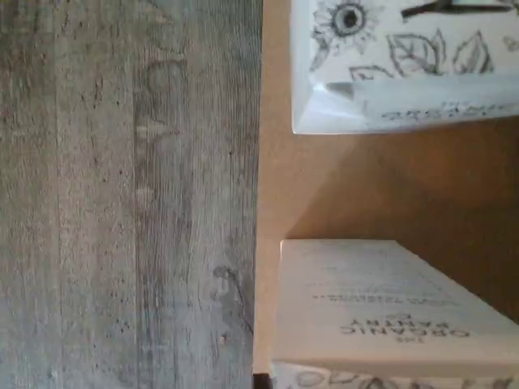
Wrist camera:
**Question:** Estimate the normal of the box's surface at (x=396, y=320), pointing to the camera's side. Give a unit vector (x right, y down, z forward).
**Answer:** x=0.01, y=-1.00, z=-0.05

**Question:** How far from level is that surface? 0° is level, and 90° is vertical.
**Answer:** 88°

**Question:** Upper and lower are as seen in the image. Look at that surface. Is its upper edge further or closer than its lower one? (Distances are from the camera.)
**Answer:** further

